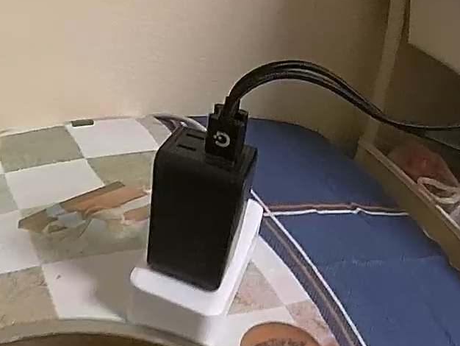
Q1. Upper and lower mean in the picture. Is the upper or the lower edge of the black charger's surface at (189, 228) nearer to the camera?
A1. upper

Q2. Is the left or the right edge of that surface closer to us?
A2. right

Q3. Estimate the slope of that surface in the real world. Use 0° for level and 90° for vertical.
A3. 89 degrees

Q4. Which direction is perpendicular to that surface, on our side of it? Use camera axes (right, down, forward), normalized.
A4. x=-0.20, y=0.44, z=-0.88

